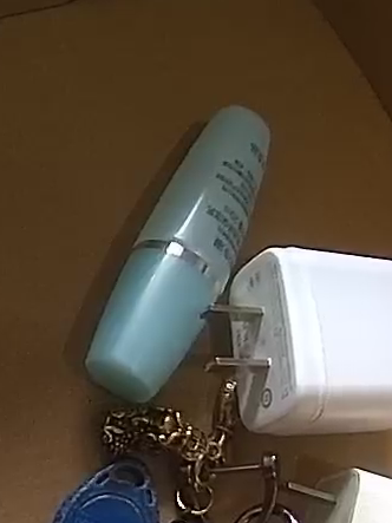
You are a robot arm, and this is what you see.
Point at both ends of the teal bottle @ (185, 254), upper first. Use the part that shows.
(248, 109) and (111, 395)
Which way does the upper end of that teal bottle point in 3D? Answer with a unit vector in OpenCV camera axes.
x=0.38, y=-0.77, z=0.52
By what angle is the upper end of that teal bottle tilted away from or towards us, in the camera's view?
33 degrees away from us.
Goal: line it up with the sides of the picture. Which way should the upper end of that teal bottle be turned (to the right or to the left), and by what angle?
Turn it 26 degrees to the left.
